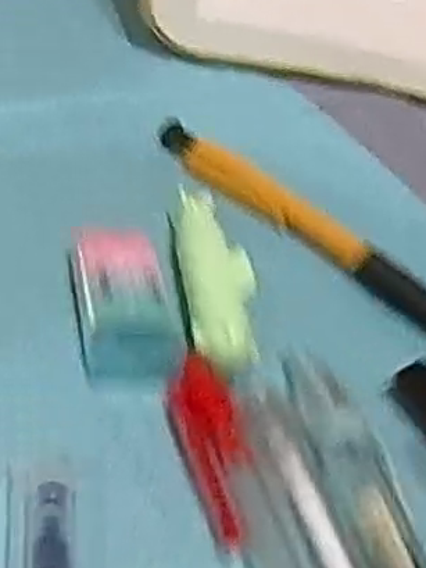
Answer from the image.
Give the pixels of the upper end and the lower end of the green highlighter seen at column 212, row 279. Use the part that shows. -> column 186, row 185 and column 236, row 375
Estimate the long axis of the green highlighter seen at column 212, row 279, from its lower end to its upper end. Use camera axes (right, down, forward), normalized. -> x=-0.15, y=-0.62, z=0.77
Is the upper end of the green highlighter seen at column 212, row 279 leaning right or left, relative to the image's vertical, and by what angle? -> 15° left
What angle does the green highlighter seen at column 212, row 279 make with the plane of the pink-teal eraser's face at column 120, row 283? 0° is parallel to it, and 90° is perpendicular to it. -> 2°
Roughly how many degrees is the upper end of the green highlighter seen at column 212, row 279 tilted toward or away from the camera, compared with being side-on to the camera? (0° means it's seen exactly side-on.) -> 51° away from the camera
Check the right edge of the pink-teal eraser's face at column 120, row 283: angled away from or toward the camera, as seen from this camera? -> Away from the camera
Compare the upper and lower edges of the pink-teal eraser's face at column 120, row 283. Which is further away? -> The upper edge
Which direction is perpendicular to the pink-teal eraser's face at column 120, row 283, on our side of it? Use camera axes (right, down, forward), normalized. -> x=0.23, y=-0.80, z=-0.55
